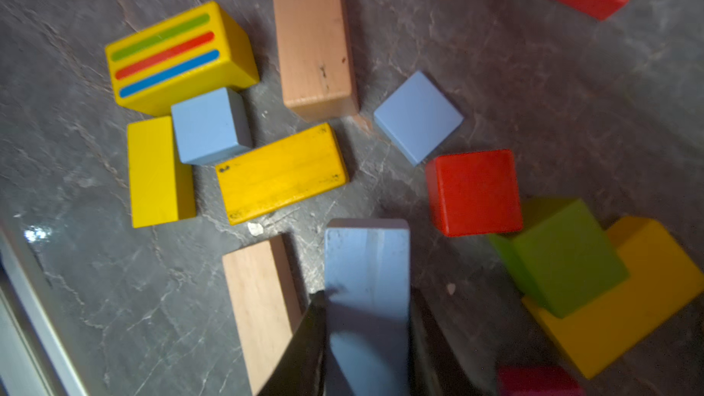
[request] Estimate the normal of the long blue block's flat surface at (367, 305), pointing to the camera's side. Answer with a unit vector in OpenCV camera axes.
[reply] x=-0.08, y=0.05, z=-1.00
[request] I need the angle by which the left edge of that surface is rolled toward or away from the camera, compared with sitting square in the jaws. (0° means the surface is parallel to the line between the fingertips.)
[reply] Away by 2°.
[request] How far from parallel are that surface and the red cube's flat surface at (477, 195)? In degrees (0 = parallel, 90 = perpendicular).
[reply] 5°.
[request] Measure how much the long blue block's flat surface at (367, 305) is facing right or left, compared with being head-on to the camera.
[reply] Left by 1°.
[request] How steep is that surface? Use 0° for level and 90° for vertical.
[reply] 3°.
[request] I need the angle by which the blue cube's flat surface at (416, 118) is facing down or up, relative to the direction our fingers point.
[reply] Up by 32°.
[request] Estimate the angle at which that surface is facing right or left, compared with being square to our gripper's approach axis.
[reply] Left by 6°.
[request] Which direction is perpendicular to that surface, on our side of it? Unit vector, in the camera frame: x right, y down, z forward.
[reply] x=-0.13, y=0.03, z=-0.99
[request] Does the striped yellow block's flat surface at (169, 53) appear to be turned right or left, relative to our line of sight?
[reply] Left.
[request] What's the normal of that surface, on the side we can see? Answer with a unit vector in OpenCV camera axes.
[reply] x=-0.13, y=0.03, z=-0.99
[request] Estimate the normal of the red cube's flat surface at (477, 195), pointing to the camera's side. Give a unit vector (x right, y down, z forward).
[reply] x=-0.14, y=0.00, z=-0.99
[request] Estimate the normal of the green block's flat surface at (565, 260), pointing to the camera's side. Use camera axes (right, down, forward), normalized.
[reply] x=-0.13, y=0.04, z=-0.99
